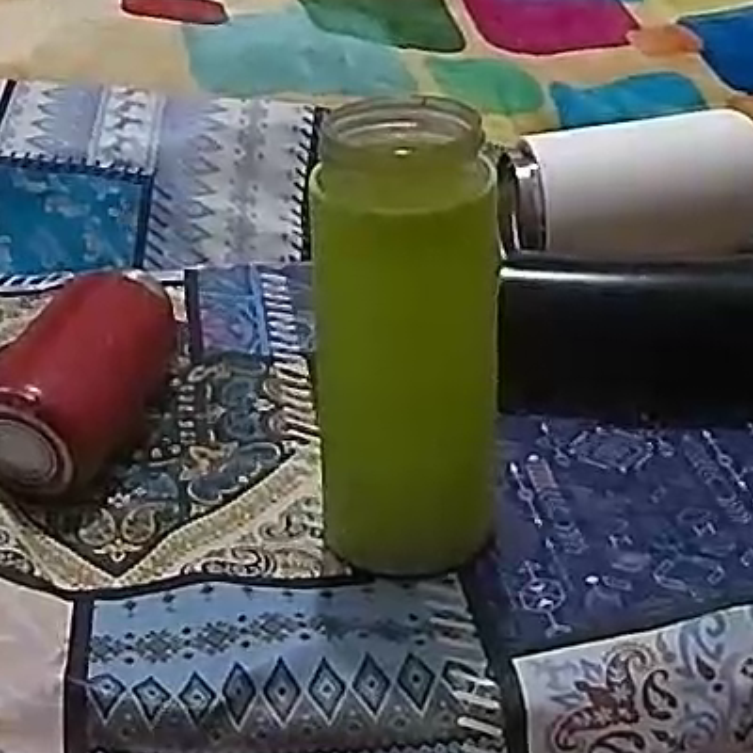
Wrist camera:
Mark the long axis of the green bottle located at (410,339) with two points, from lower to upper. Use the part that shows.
(408,575) and (409,99)
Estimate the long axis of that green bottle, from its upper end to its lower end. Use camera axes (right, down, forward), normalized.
[0.01, 0.85, 0.52]
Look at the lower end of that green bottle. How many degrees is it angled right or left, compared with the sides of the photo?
0°
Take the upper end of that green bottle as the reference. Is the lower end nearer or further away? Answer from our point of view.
Further away
